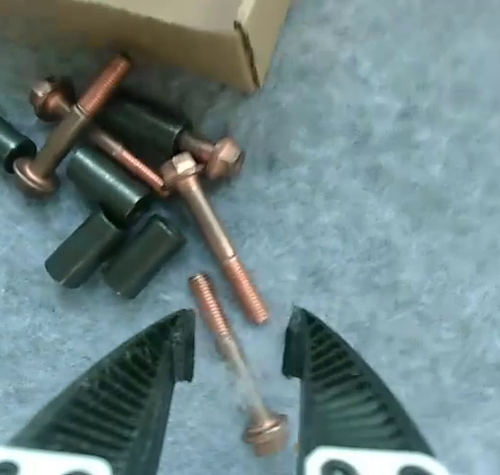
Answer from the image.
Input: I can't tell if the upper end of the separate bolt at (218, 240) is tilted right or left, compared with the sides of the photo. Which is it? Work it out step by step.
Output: Ends: upper (172, 158); lower (264, 322)
Result: left
